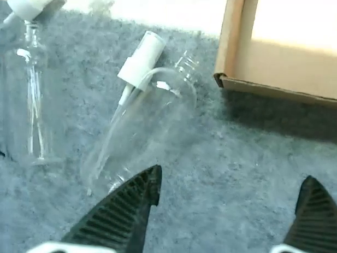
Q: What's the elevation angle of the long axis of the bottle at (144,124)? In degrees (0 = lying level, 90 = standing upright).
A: 0°
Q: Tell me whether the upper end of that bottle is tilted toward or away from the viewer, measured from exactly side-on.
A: toward the viewer
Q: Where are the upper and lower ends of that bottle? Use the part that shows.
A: (196,62) and (88,191)
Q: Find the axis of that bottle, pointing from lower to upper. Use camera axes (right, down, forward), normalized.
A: [0.64, -0.75, -0.18]
